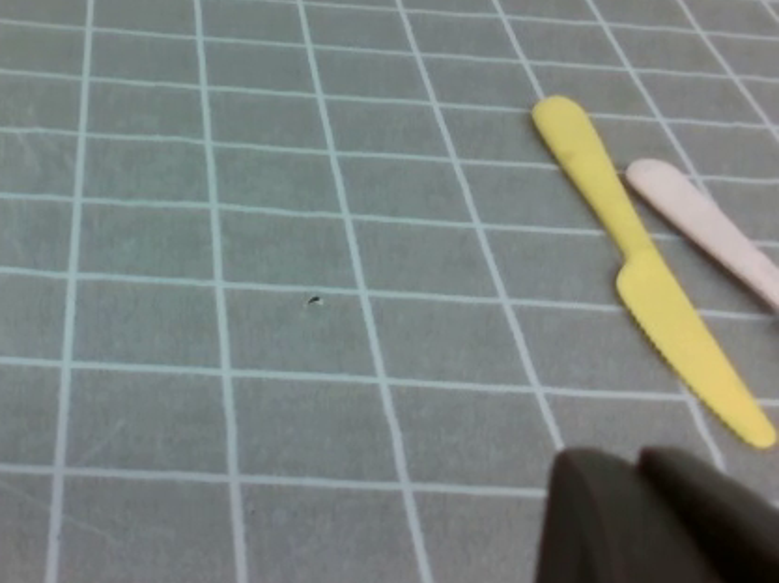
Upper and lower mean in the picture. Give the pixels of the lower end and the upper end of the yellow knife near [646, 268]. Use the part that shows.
[749, 454] and [550, 96]
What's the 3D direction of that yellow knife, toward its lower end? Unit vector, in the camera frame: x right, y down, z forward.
(0.26, 0.77, -0.57)
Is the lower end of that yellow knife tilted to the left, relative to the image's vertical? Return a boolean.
False
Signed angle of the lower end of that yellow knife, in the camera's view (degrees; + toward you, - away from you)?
33
